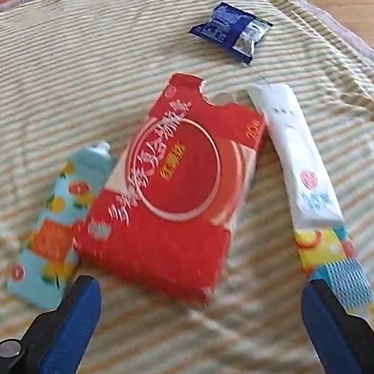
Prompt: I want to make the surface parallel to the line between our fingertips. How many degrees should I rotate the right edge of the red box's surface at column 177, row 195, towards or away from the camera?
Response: turn it towards the camera by 4°

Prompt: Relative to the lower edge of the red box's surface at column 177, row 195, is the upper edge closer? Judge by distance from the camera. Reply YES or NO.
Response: NO

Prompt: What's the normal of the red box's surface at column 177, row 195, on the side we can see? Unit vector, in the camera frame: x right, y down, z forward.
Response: x=0.06, y=-0.55, z=-0.83

